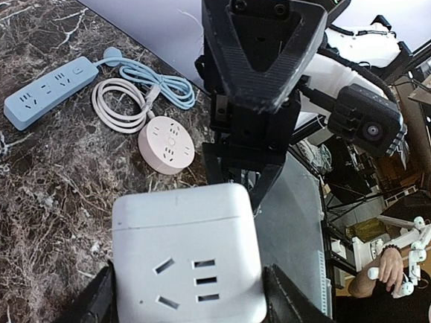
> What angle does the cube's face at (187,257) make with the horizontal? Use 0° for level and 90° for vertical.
43°
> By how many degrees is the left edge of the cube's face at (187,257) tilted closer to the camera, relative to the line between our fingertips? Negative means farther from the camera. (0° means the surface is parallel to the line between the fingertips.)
-2
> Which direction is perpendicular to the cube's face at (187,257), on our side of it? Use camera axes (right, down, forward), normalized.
[0.04, -0.37, -0.93]
